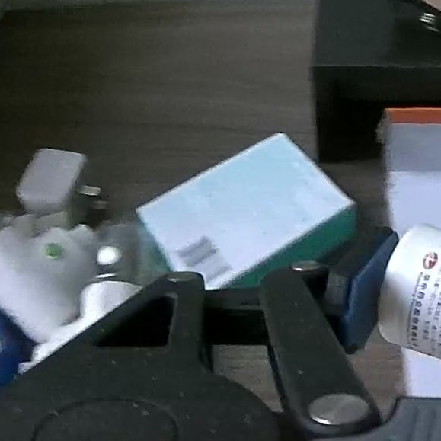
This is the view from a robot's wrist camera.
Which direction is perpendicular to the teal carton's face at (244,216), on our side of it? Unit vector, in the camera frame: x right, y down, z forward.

x=-0.18, y=-0.60, z=-0.78

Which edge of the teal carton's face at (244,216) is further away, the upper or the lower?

the upper edge

